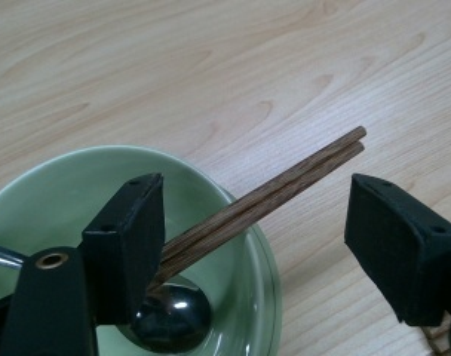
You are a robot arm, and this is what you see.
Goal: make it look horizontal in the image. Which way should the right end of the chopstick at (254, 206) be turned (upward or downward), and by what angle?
Turn it downward by 32 deg
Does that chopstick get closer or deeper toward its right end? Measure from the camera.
Deeper
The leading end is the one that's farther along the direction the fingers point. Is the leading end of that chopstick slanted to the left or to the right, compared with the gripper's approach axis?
To the right
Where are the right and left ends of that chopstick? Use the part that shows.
(367, 134) and (143, 275)
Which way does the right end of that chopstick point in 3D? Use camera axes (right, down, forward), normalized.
[0.84, -0.50, 0.19]
